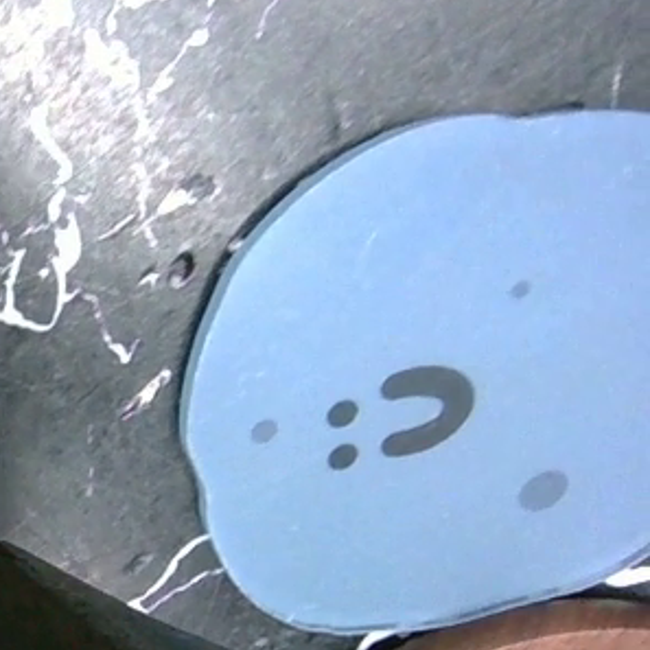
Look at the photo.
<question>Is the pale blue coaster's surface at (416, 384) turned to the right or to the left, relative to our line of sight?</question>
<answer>to the right</answer>
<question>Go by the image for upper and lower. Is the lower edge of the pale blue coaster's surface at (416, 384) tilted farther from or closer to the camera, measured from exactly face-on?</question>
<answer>farther from the camera</answer>
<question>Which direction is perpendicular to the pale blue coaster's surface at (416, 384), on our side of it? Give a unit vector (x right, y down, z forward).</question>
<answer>[0.51, 0.35, -0.78]</answer>
